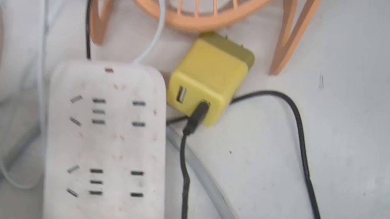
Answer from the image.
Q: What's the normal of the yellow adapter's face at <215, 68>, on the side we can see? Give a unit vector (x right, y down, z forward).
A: (0.29, -0.51, -0.81)
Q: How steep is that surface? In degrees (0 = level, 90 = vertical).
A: 3°
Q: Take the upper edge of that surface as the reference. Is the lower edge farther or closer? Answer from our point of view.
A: closer
